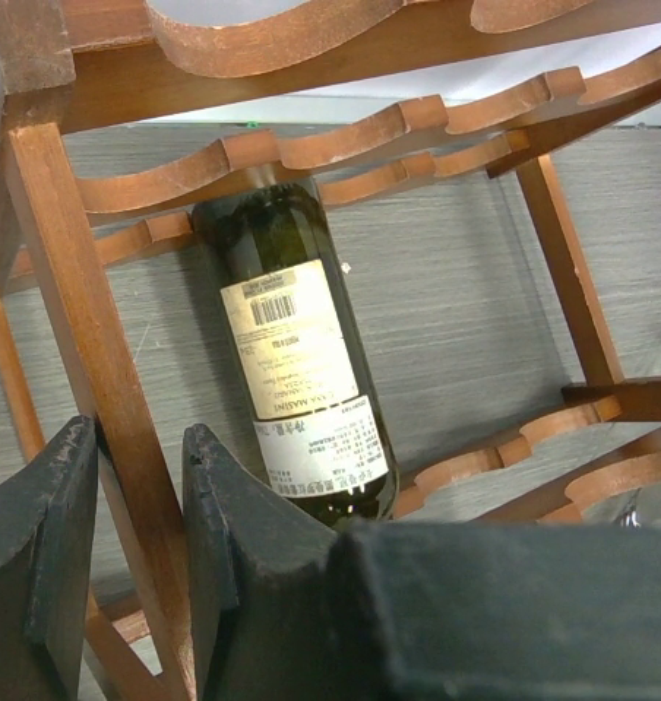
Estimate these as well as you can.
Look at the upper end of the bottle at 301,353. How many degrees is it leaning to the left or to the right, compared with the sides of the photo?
14 degrees to the left
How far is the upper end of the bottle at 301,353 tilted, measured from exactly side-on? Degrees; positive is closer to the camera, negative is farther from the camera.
5
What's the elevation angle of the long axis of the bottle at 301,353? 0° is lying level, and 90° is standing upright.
3 degrees
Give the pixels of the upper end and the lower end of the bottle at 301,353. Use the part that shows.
257,183 and 345,527
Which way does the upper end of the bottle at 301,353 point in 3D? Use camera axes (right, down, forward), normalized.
[-0.24, -0.97, -0.09]
